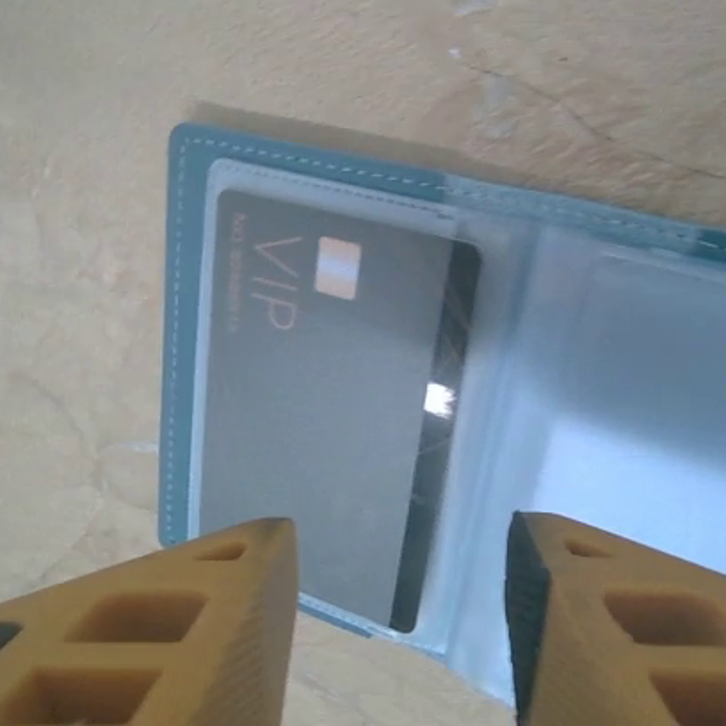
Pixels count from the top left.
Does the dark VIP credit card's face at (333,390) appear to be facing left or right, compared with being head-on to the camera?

Left

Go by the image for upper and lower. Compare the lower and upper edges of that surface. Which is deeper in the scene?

Lower

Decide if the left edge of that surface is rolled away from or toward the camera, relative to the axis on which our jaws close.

Away

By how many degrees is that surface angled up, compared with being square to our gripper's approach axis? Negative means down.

11

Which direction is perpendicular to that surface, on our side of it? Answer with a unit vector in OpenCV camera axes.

[-0.45, 0.33, -0.83]

